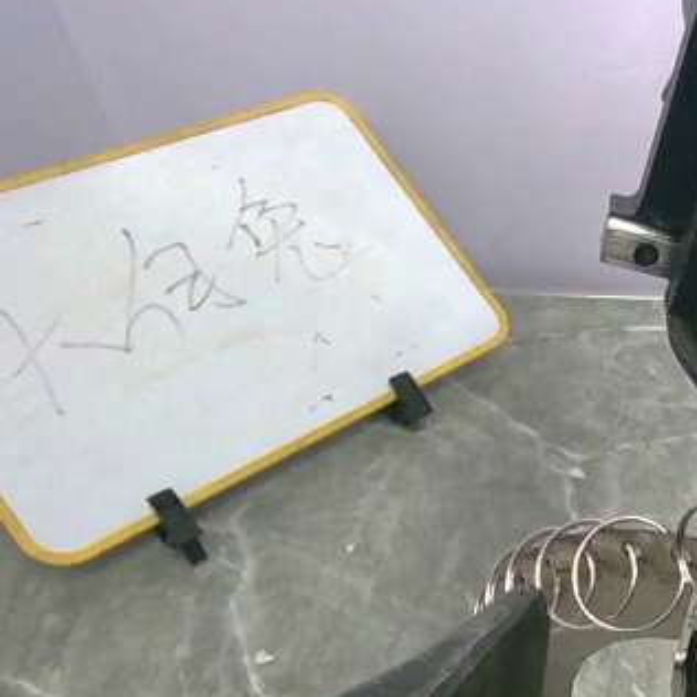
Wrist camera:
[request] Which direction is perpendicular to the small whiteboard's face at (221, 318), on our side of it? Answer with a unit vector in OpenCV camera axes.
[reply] x=0.07, y=-0.47, z=-0.88
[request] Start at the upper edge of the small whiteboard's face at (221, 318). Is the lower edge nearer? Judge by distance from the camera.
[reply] yes
